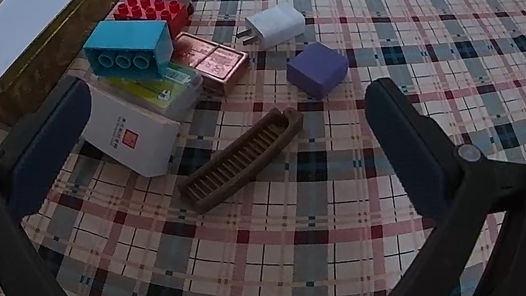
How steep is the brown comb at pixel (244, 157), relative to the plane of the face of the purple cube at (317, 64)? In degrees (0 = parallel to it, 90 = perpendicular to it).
1°
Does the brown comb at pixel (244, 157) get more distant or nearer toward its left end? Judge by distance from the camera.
nearer
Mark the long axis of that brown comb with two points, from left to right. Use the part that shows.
(189, 203) and (296, 108)
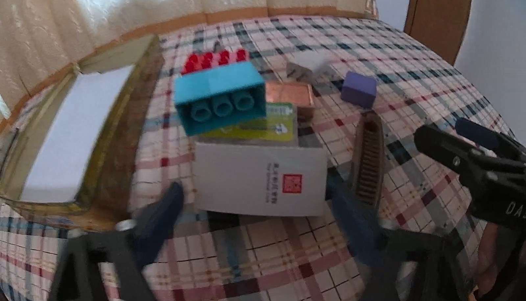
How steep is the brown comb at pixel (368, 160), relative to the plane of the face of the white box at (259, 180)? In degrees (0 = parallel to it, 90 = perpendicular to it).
36°
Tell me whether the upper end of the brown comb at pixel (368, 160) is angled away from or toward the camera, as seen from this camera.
away from the camera
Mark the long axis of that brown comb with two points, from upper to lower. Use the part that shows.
(368, 109) and (364, 210)
